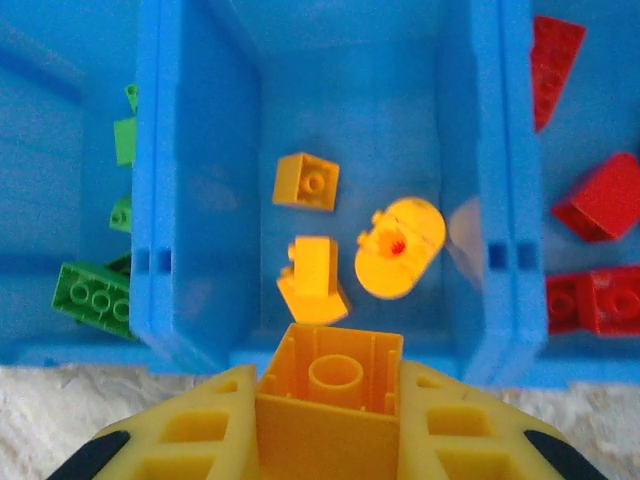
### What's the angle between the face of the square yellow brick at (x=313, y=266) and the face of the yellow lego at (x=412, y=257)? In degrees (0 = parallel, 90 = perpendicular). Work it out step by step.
Normal (right, down, forward): [-0.21, 0.15, -0.97]
Other normal: [-0.22, -0.08, -0.97]
Result: 13°.

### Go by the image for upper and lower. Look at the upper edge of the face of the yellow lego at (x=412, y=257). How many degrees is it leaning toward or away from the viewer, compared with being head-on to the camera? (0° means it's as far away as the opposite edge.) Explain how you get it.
Normal (right, down, forward): [-0.22, -0.08, -0.97]
Result: Away from the viewer by 2°.

